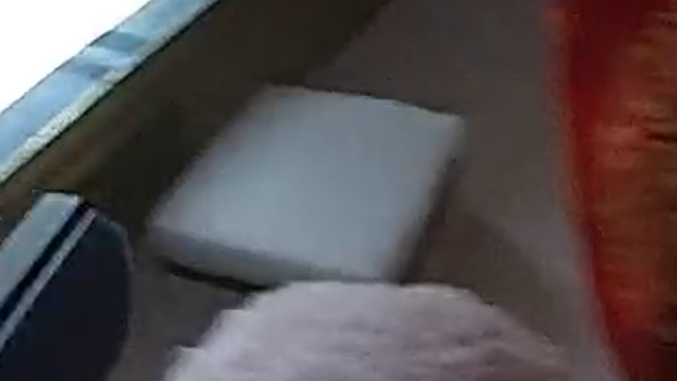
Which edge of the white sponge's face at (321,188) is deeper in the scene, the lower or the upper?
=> upper
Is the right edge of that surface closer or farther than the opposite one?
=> closer
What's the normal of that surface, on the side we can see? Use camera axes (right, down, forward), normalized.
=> [-0.15, -0.76, -0.63]
